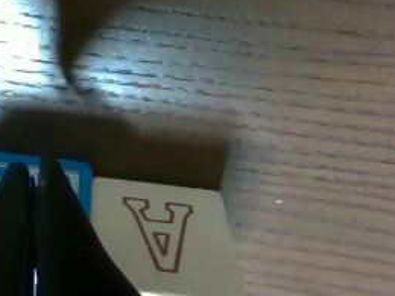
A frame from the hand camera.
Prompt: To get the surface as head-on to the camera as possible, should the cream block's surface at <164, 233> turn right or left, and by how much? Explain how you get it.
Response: Normal (right, down, forward): x=0.22, y=-0.76, z=-0.62
Result: Turn it left by 15°.

